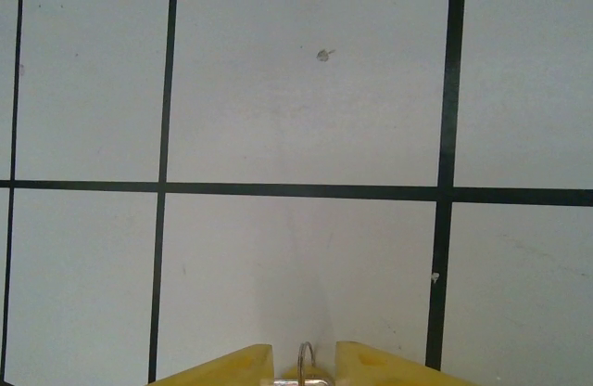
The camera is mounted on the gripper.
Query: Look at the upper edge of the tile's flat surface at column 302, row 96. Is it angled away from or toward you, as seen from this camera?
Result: Away from me
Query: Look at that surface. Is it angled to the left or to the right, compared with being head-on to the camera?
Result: To the left
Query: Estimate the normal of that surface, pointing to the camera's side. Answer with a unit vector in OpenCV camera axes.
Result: [-0.42, -0.09, -0.90]
